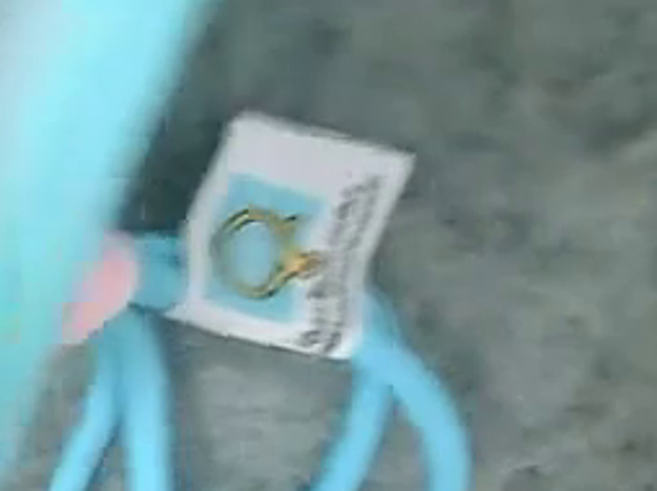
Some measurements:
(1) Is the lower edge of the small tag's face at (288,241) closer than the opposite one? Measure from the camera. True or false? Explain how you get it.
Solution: Normal (right, down, forward): (0.29, 0.36, -0.89)
Result: false
